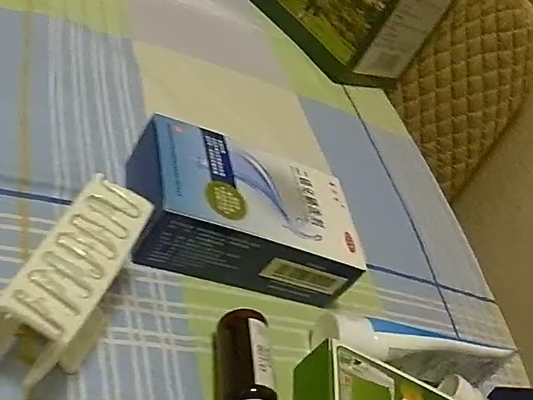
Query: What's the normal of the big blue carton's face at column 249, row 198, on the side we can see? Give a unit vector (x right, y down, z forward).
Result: [0.55, -0.60, -0.57]
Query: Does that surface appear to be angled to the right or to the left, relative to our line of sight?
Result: Right
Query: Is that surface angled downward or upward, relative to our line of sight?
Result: Up
